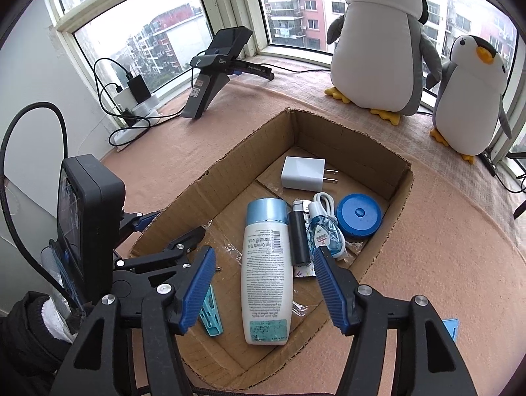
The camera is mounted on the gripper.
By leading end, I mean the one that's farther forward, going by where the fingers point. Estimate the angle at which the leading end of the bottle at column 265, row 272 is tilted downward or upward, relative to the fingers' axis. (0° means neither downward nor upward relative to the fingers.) 43 degrees up.
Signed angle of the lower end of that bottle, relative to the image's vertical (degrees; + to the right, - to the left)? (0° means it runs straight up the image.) -1
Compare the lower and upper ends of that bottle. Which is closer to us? Lower.
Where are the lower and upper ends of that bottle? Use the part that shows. column 264, row 345 and column 266, row 198
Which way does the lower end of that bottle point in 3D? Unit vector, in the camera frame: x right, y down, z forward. x=-0.01, y=0.85, z=-0.52
